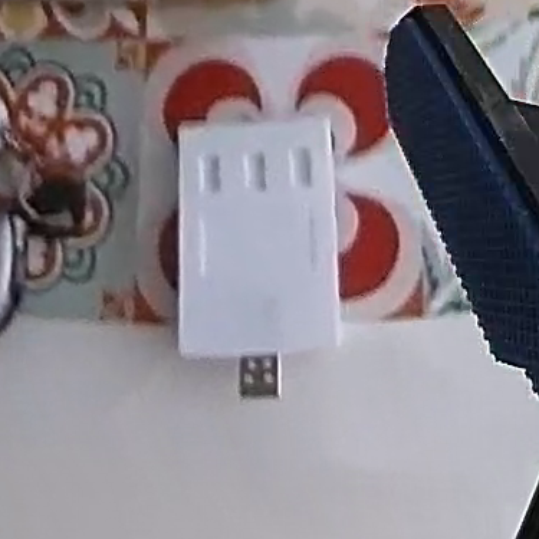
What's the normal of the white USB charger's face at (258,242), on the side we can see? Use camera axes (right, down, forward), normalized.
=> x=-0.02, y=-0.07, z=-1.00
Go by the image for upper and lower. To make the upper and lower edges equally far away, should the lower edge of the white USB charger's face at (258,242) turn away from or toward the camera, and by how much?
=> Turn it away from the camera by 6 degrees.
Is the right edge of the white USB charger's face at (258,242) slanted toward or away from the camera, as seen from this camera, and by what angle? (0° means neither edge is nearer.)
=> Toward the camera by 2 degrees.
